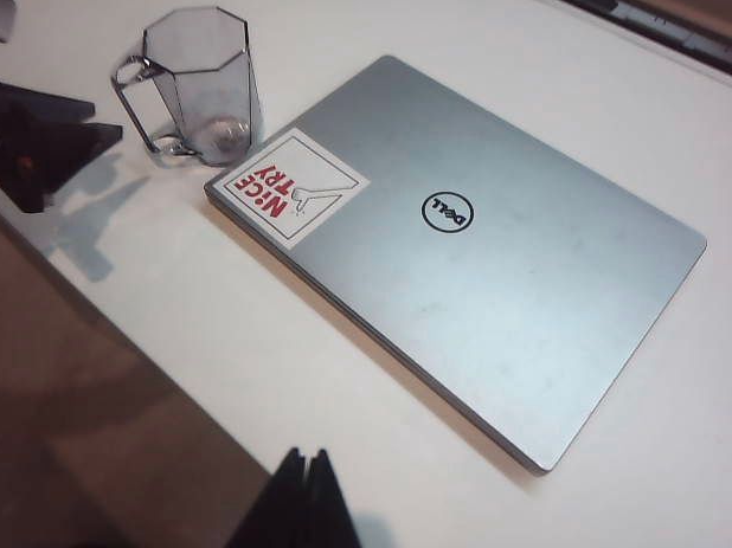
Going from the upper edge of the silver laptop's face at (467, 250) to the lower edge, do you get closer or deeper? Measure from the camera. closer
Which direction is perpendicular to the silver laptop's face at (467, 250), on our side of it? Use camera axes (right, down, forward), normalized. [0.01, -0.51, -0.86]
